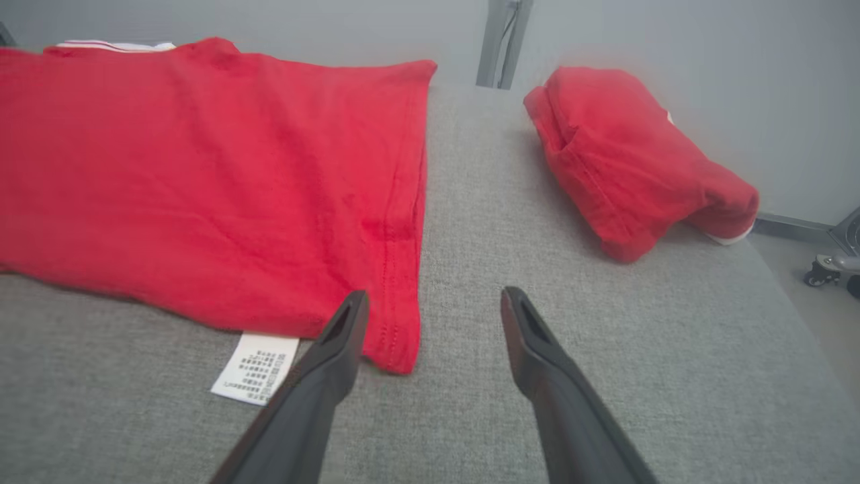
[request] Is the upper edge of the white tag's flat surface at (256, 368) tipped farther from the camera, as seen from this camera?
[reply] yes
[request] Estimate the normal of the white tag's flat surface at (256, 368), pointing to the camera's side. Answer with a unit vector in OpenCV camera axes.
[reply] (0.11, -0.63, -0.77)
